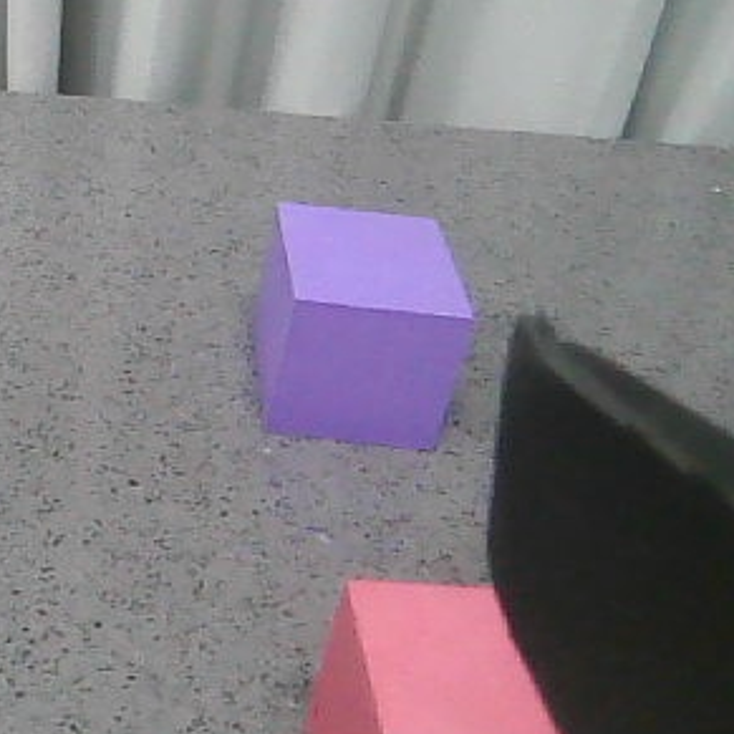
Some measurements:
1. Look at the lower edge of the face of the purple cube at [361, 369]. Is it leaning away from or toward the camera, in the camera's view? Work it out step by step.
Normal (right, down, forward): [0.11, 0.63, -0.76]
Result: Away
